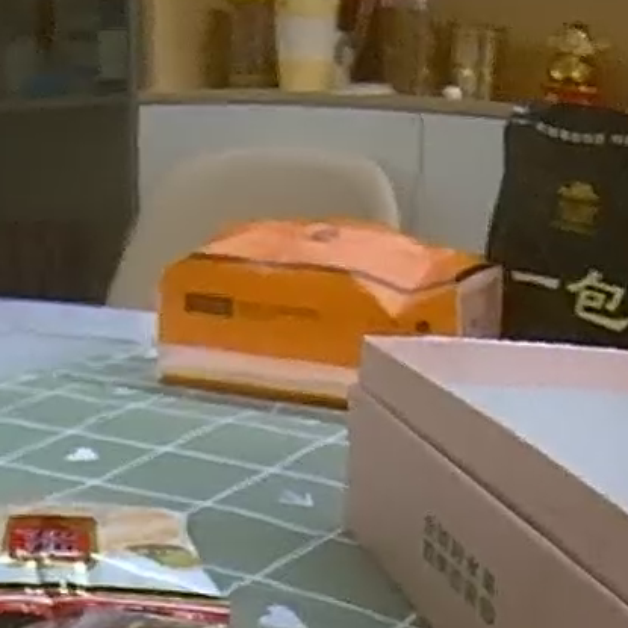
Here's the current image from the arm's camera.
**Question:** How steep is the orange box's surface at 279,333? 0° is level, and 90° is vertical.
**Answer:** 82°.

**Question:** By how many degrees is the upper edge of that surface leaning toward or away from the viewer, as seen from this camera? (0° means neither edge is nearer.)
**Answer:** Toward by 2°.

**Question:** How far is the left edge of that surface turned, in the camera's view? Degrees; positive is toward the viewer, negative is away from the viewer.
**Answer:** -24

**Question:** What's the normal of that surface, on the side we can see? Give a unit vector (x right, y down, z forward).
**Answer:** (-0.37, 0.01, -0.93)

